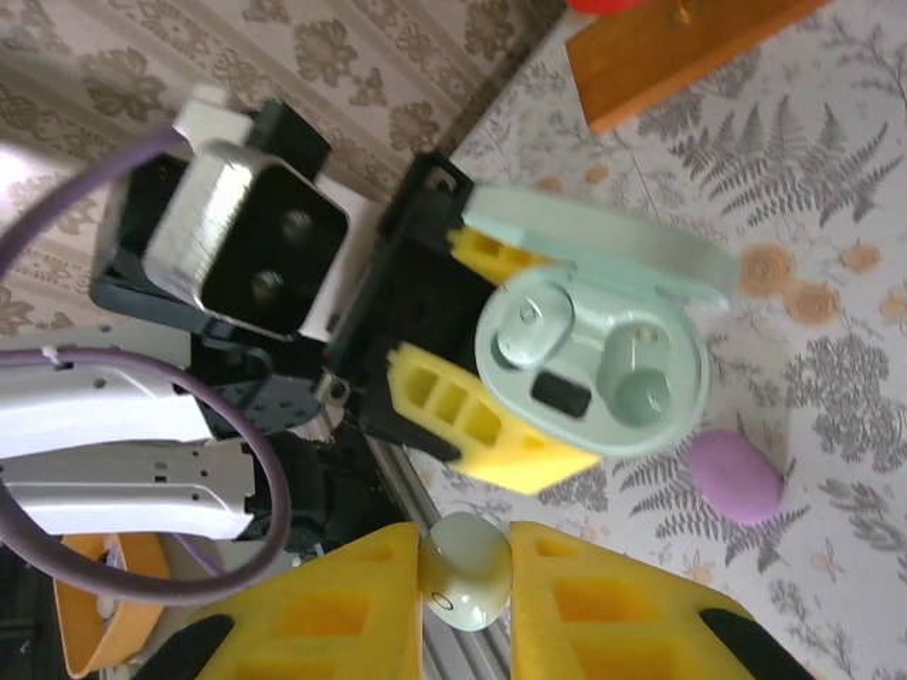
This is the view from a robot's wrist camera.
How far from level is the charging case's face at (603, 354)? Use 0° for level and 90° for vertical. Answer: 14°
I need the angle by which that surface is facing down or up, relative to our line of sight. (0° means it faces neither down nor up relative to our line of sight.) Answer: Up by 5°
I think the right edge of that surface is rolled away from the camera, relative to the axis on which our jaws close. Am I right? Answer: Nope
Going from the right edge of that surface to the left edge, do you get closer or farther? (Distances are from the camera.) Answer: Farther
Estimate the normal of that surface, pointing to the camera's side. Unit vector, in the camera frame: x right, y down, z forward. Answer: [-0.52, -0.11, -0.85]
